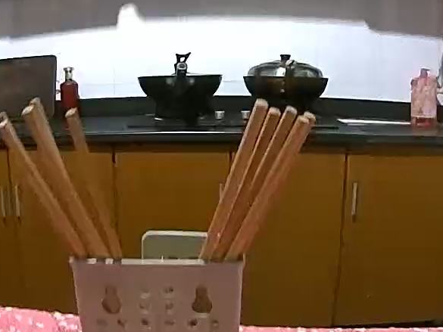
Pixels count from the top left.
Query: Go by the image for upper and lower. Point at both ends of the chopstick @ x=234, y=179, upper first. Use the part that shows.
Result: x=264, y=99 and x=204, y=260
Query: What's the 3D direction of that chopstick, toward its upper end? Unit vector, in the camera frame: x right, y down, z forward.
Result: (0.29, -0.82, -0.49)
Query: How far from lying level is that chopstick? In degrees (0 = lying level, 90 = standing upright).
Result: 64 degrees.
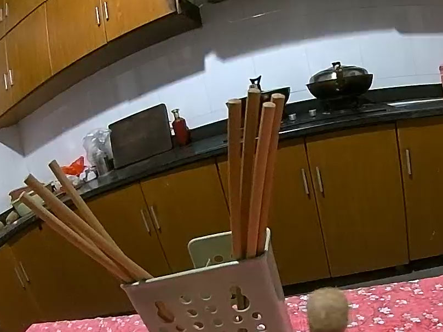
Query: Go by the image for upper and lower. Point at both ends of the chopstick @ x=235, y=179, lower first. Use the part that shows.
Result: x=236, y=259 and x=237, y=99
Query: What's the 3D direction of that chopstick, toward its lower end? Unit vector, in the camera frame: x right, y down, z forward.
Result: (0.03, 0.85, 0.53)
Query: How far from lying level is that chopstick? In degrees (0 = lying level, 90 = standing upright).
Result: 62 degrees.
